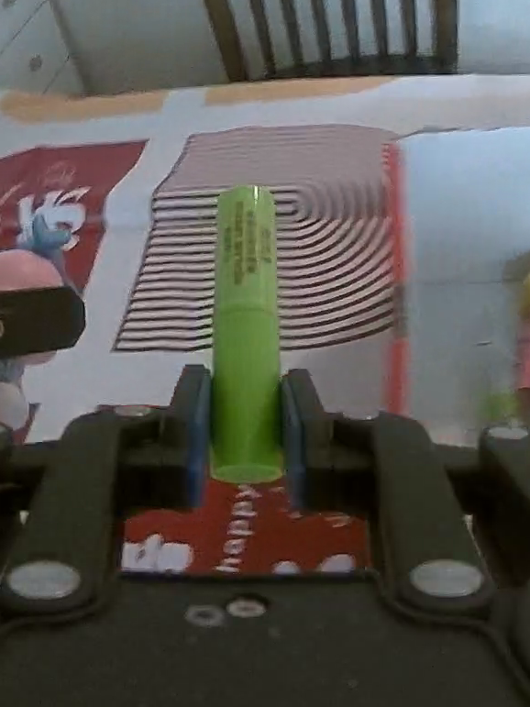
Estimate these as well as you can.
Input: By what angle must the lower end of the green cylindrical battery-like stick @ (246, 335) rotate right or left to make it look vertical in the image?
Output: turn it 2 degrees right
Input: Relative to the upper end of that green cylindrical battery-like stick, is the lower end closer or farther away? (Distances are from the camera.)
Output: closer
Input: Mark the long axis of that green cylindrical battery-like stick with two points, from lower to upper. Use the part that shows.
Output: (241, 484) and (252, 185)
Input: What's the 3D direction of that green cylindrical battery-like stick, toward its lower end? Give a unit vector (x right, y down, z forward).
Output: x=-0.02, y=0.88, z=-0.48
